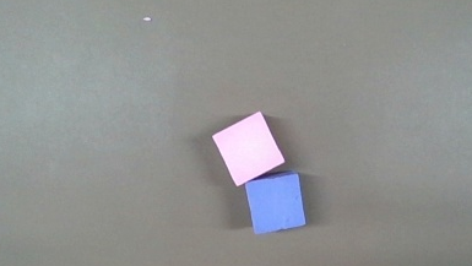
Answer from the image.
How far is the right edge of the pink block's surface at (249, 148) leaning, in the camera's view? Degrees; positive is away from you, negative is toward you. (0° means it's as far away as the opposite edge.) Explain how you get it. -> Normal (right, down, forward): x=-0.03, y=-0.02, z=-1.00
Result: 0
